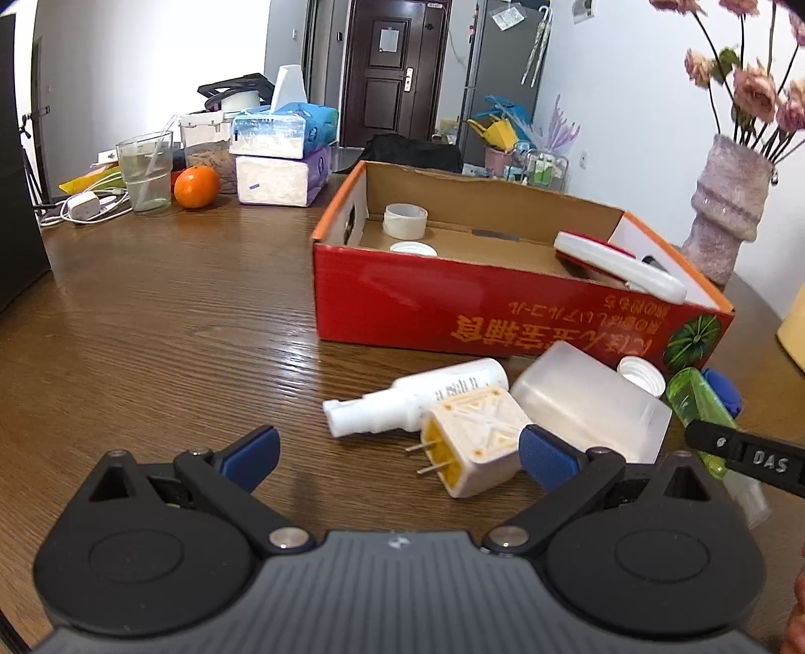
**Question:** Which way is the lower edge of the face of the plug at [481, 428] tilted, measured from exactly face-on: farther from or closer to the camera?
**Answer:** closer

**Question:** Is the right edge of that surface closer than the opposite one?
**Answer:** no

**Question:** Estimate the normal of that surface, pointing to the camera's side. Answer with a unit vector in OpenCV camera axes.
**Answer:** [0.10, -0.79, -0.60]

